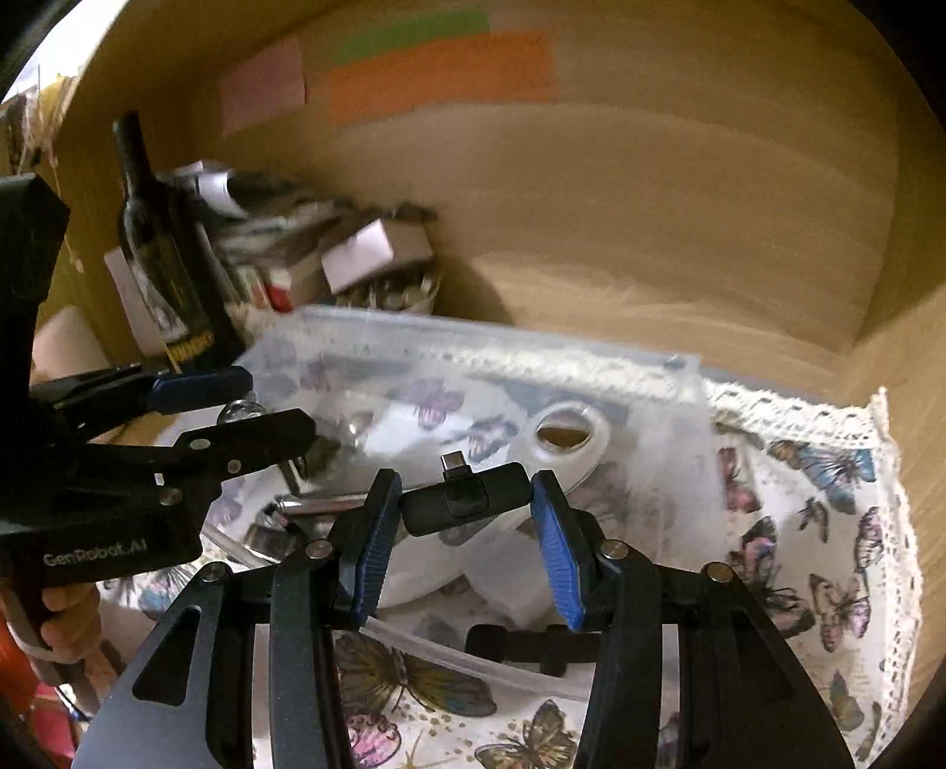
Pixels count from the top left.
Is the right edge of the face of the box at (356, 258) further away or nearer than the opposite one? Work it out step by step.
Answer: Normal (right, down, forward): (-0.31, 0.41, -0.86)
Result: nearer
